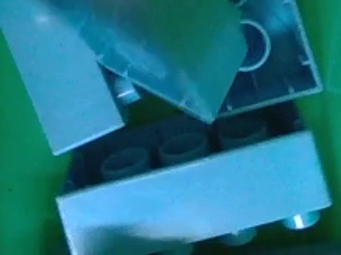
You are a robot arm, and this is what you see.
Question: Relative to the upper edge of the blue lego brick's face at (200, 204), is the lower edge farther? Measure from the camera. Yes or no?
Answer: Yes

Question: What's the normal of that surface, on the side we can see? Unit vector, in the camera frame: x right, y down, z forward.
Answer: (-0.01, 0.30, -0.95)

